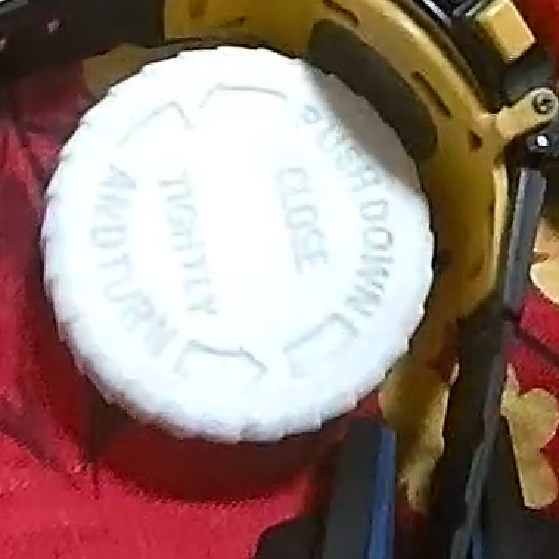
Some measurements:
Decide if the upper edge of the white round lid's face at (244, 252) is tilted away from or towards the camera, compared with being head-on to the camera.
Away.
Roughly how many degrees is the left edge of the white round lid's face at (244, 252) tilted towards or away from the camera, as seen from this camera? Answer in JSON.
{"direction": "towards", "degrees": 7}
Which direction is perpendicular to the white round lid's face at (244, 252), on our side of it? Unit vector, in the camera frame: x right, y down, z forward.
x=0.16, y=-0.28, z=-0.95
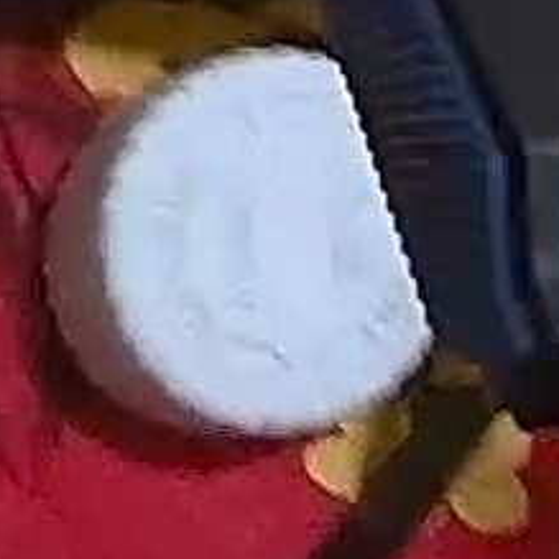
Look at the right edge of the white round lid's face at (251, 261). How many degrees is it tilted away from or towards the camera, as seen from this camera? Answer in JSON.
{"direction": "away", "degrees": 26}
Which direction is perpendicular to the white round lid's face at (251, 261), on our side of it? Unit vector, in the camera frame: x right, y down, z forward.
x=0.45, y=-0.05, z=-0.89
